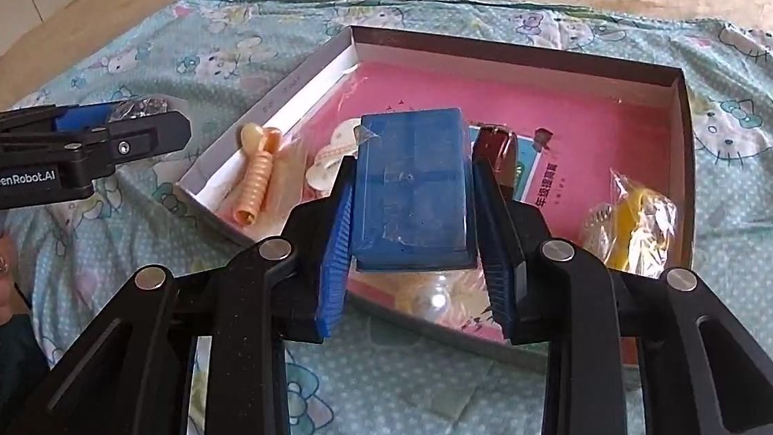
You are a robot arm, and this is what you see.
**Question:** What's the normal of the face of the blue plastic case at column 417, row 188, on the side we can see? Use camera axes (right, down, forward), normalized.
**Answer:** (-0.24, -0.30, -0.92)

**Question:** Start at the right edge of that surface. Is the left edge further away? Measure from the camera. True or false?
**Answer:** True

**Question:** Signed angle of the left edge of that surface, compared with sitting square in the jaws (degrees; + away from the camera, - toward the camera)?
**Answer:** 11

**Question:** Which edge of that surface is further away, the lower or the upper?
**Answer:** The upper edge

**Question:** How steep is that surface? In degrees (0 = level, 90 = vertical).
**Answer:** 18 deg

